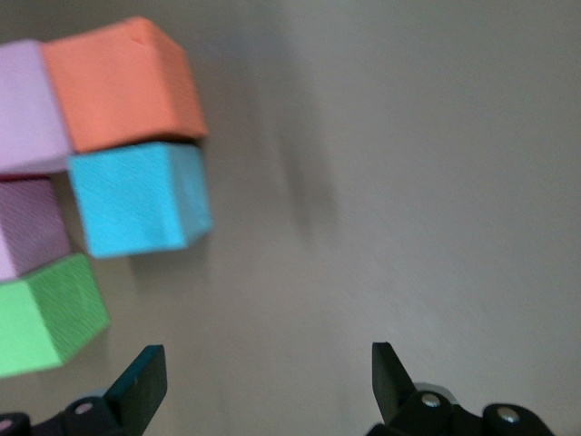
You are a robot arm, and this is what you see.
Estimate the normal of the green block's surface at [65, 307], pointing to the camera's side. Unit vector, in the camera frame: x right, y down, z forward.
[0.96, -0.26, -0.04]
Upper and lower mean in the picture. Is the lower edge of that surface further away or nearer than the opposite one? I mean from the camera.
Nearer
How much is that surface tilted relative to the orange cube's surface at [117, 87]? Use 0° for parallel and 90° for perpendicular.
87 degrees
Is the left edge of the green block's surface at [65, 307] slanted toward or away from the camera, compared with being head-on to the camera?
Toward the camera
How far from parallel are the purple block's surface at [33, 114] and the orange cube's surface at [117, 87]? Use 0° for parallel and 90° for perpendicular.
1 degree
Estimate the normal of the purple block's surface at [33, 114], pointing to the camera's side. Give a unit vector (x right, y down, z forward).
[-0.04, 0.16, -0.99]
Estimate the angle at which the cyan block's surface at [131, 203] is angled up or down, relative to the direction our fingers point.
Down by 4 degrees
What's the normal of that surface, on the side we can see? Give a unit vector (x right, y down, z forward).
[-0.03, 0.18, -0.98]
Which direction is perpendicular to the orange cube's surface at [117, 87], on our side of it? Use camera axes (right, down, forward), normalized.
[-0.05, 0.18, -0.98]
